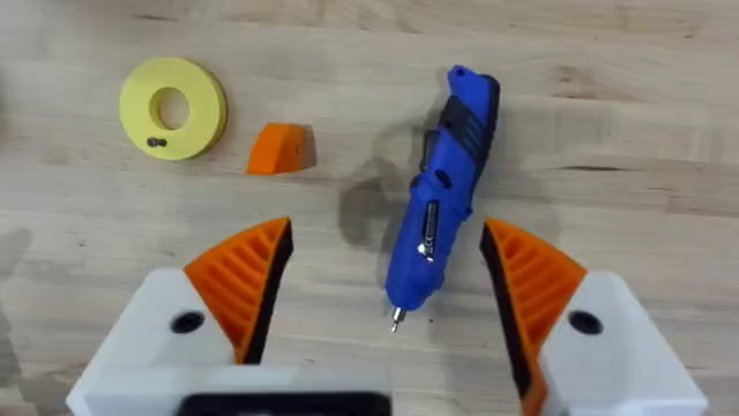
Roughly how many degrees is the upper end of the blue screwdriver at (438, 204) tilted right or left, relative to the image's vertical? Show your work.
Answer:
Ends: upper (484, 72); lower (394, 332)
Result: 19° right
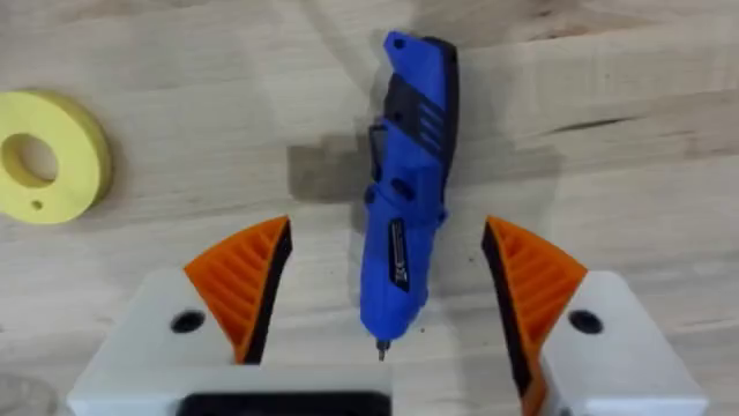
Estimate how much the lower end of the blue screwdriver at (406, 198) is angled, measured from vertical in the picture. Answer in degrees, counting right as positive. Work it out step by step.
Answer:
Ends: lower (382, 360); upper (431, 35)
Result: -8
